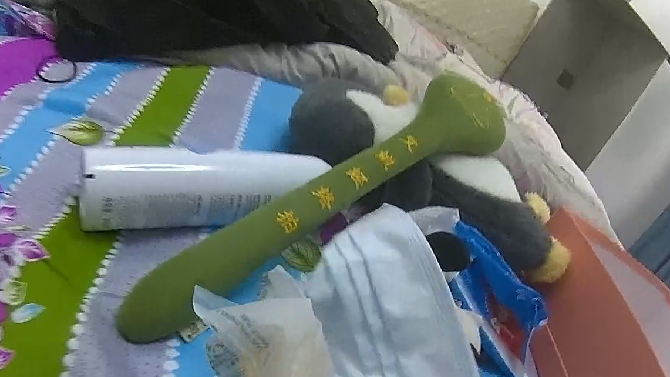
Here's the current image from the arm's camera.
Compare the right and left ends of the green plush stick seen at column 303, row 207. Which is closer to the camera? Left
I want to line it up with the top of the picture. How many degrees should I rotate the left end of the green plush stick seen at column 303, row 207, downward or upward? Turn it up by 32 deg
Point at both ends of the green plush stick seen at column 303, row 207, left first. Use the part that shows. column 119, row 331 and column 492, row 94
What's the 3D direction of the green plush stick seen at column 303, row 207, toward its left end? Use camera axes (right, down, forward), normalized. [-0.65, 0.41, -0.64]
